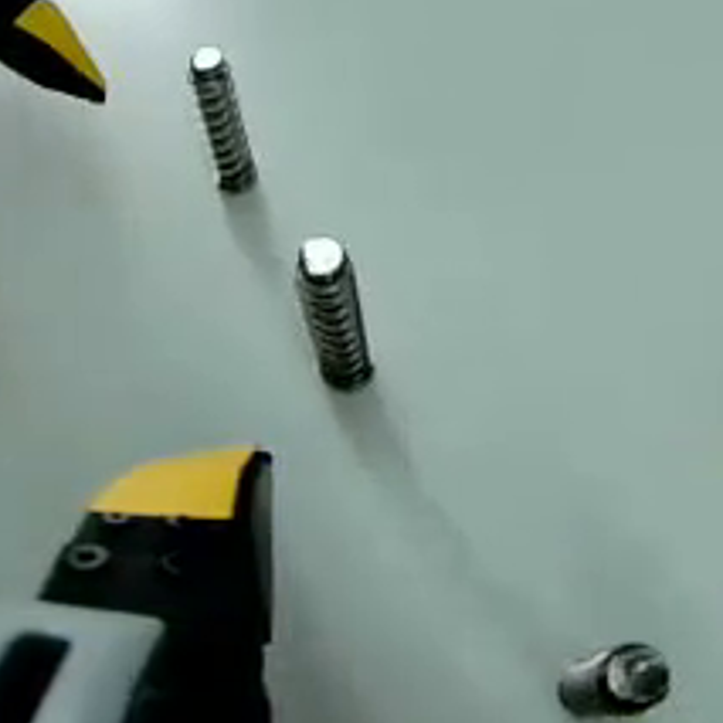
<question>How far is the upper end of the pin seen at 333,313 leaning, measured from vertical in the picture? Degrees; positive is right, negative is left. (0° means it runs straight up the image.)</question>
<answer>-14</answer>
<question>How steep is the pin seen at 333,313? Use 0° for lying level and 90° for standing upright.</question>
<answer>88 deg</answer>
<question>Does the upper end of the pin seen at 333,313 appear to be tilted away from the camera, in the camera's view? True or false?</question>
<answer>false</answer>
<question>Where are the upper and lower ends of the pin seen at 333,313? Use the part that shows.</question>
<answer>316,238 and 353,388</answer>
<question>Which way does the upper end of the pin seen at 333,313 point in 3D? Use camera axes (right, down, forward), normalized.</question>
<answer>[-0.11, -0.52, -0.85]</answer>
